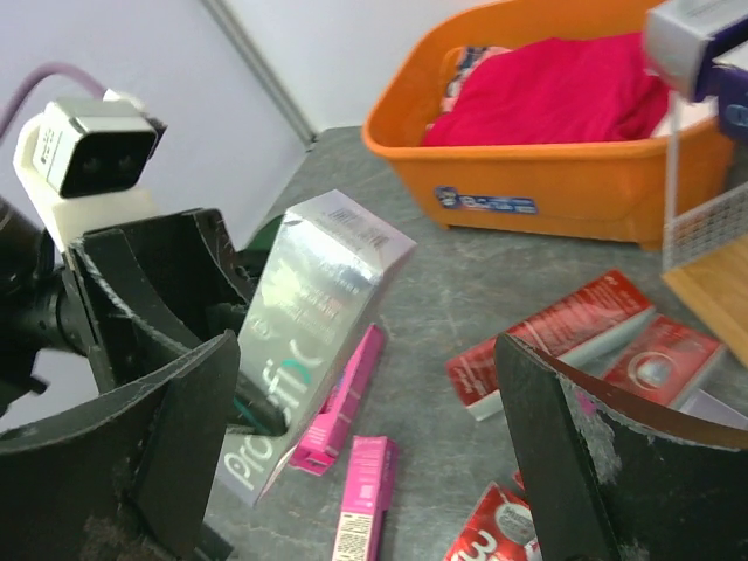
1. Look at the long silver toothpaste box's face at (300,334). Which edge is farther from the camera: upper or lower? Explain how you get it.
Normal (right, down, forward): (-0.41, 0.33, -0.85)
Result: Lower.
